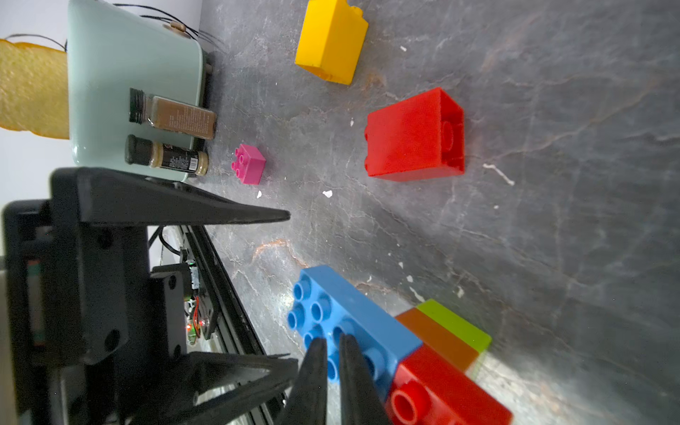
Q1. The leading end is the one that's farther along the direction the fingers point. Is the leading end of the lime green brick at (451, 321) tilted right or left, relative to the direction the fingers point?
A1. left

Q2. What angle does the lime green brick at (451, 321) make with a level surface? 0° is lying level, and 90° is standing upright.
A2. 1°

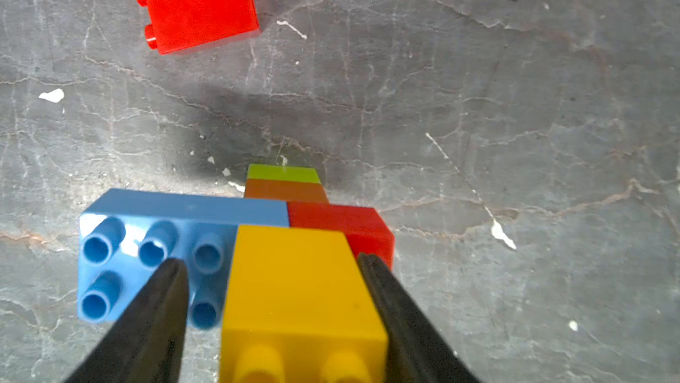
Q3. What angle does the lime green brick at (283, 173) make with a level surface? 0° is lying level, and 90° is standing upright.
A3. 2°

